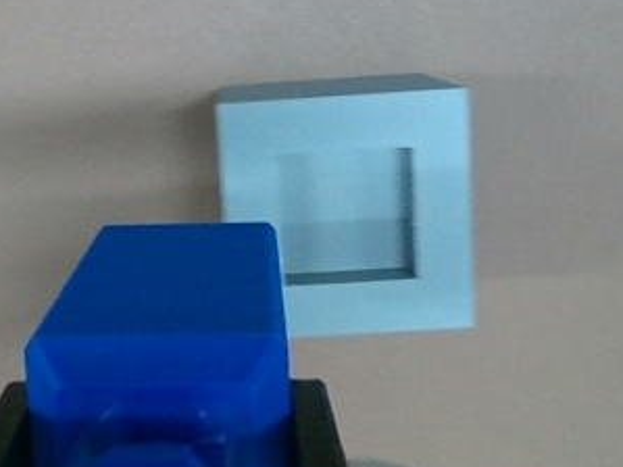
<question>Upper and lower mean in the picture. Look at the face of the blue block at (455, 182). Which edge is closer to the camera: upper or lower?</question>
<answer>upper</answer>
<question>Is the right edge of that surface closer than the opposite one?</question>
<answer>nope</answer>
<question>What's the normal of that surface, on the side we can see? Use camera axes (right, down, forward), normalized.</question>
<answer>(0.09, 0.25, -0.96)</answer>
